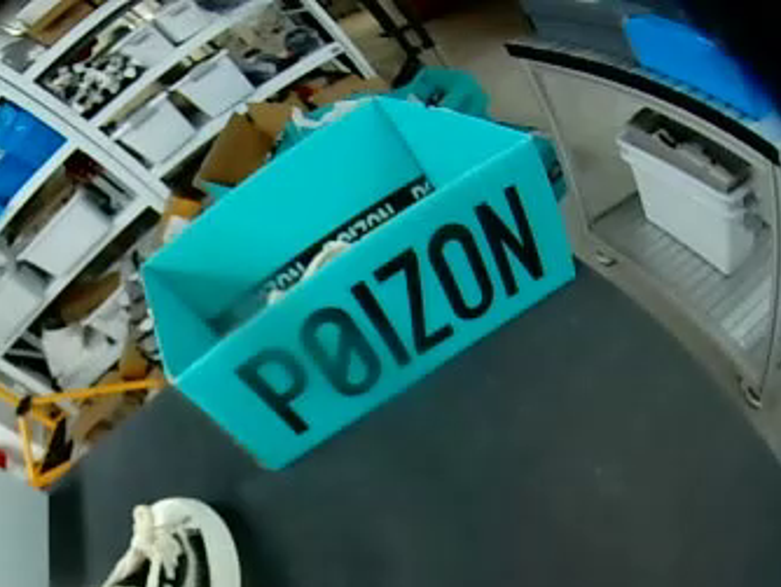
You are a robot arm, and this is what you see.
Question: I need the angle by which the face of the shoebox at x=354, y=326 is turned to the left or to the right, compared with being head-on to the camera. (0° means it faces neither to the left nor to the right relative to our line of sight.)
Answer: To the right by 24 deg

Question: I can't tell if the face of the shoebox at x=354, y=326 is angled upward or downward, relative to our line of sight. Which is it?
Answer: Downward

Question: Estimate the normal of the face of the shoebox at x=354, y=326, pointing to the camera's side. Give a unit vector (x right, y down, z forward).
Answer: x=0.42, y=0.41, z=-0.81

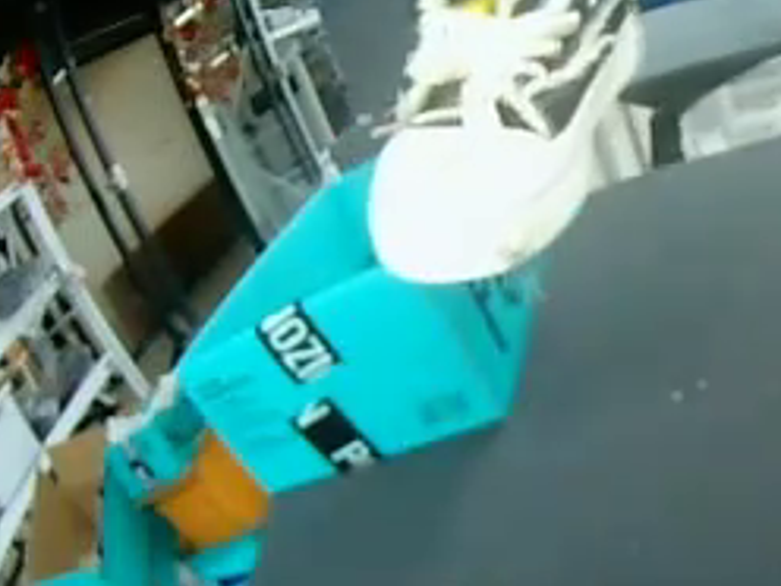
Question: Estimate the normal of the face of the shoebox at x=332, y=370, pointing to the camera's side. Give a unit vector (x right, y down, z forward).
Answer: x=-0.28, y=0.51, z=-0.81

